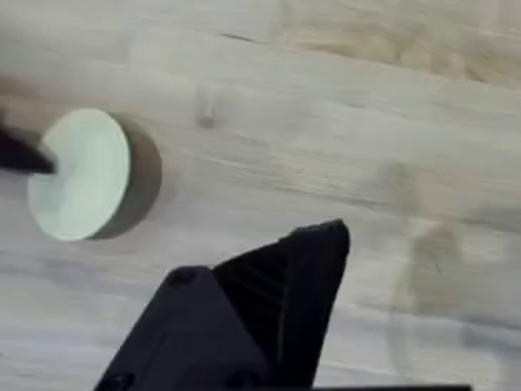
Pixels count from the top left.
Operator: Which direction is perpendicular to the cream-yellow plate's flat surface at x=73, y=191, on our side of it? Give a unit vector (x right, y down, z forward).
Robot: (-0.28, -0.14, -0.95)
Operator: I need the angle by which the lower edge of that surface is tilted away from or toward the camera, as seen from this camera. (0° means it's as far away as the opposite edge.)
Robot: 10 degrees toward
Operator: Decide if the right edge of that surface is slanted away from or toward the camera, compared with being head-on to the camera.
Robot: Toward
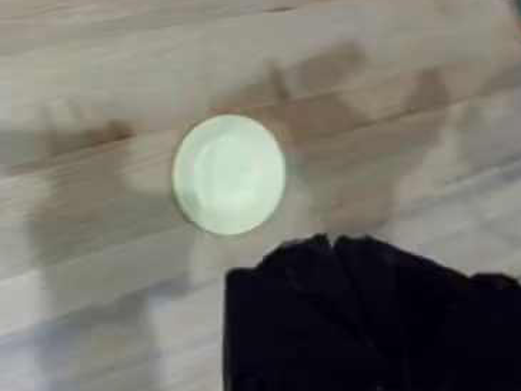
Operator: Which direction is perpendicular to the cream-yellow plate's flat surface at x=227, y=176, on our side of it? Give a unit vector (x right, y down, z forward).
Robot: (0.40, 0.05, -0.92)
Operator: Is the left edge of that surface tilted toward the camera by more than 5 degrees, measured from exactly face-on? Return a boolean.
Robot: True
